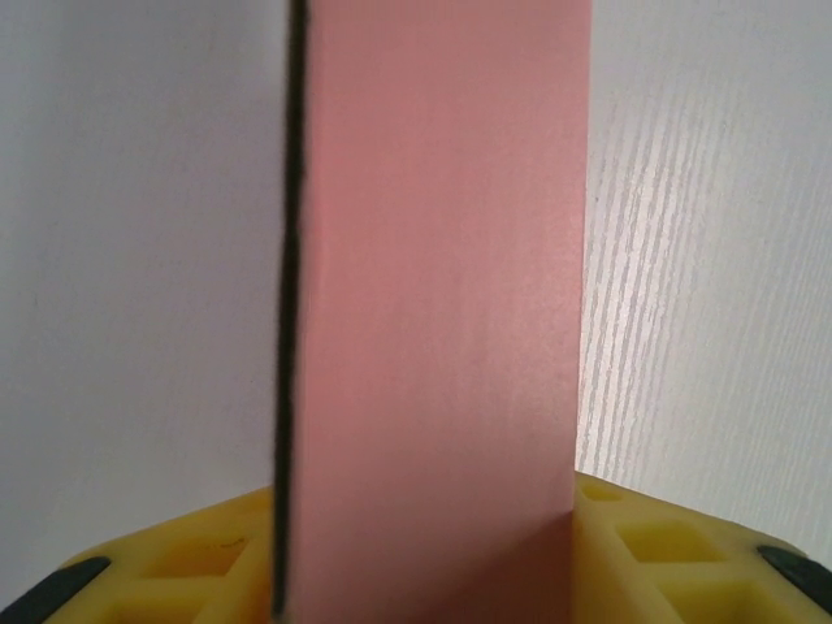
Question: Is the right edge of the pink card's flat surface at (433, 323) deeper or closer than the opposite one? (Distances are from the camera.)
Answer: Deeper.

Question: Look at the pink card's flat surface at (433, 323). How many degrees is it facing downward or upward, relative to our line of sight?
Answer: 0 deg.

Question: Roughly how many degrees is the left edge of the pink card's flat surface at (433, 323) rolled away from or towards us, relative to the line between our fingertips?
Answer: 10 deg towards us.

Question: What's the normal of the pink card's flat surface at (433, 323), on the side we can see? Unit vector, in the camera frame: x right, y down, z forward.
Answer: [0.17, -0.01, -0.99]

